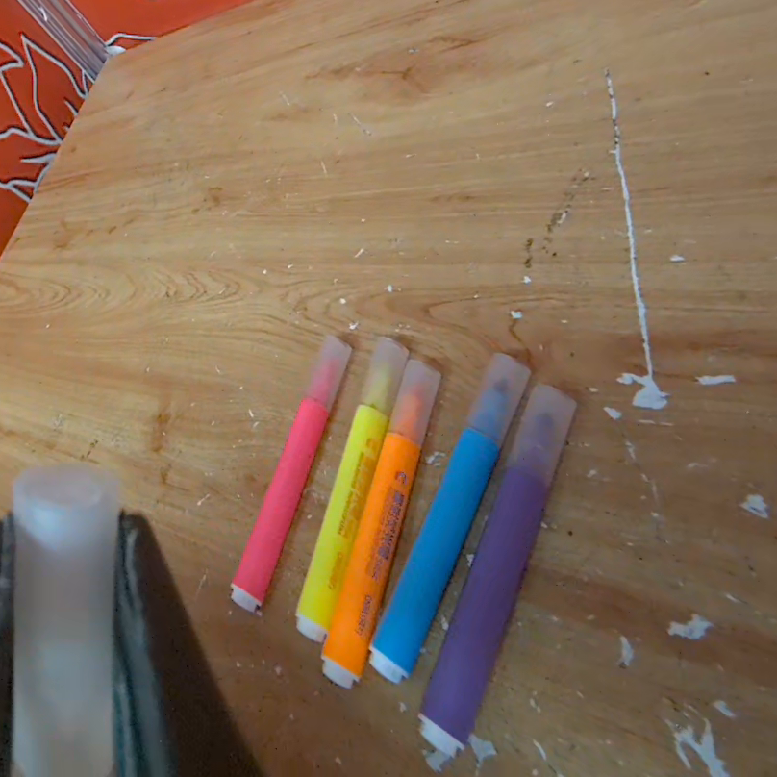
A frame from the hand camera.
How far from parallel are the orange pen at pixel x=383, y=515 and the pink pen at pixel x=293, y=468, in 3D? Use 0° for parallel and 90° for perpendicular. 3°.
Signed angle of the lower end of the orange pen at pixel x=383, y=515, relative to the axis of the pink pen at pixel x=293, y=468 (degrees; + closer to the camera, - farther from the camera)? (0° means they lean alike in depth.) 2
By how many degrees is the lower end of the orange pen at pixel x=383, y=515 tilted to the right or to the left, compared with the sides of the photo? To the left by 15°.
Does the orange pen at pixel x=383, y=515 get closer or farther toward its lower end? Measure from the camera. Closer.
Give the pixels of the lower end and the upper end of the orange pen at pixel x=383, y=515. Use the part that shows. x=337, y=684 and x=425, y=363
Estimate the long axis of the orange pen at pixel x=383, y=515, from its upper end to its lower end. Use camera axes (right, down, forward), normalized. (-0.31, 0.89, -0.34)
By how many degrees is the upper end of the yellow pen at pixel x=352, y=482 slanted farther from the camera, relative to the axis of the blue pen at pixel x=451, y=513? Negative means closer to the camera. 6
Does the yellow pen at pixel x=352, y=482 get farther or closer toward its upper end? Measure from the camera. Farther.
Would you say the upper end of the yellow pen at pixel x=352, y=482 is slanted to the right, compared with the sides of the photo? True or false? True.
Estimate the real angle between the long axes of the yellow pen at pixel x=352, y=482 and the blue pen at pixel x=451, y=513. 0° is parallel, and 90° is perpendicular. 10°.
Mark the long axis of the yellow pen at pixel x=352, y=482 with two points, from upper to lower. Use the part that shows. x=393, y=341 and x=308, y=637
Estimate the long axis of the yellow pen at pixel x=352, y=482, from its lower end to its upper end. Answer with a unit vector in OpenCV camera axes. (0.30, -0.88, 0.36)
